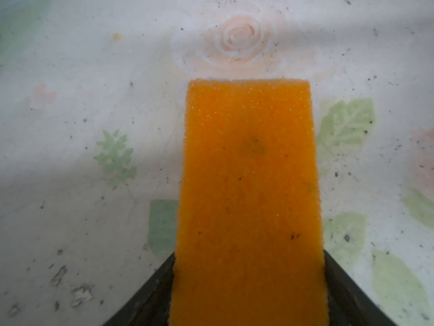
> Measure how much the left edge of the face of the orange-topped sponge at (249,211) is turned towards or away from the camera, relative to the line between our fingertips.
1 degree towards
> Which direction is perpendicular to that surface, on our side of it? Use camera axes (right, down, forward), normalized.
(-0.15, -0.23, -0.96)
